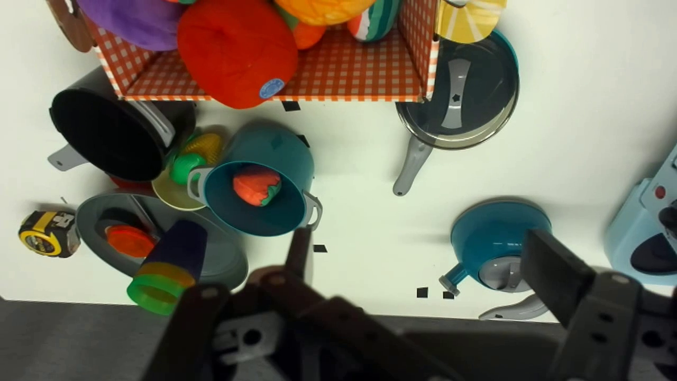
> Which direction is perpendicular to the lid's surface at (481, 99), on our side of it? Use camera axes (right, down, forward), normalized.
(-0.01, 0.64, -0.77)
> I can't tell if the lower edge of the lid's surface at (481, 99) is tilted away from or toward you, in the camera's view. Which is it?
Away from me
